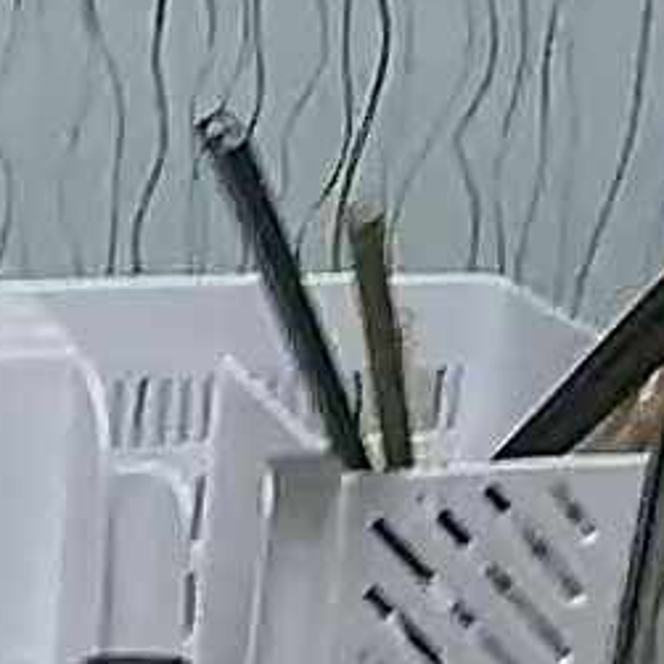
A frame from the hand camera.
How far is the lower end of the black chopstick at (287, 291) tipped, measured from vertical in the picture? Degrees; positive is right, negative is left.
22

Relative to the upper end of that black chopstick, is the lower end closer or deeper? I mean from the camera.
deeper

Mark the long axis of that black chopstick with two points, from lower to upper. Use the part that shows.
(358, 472) and (212, 111)

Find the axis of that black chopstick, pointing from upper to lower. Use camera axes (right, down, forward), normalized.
[0.26, 0.69, 0.68]

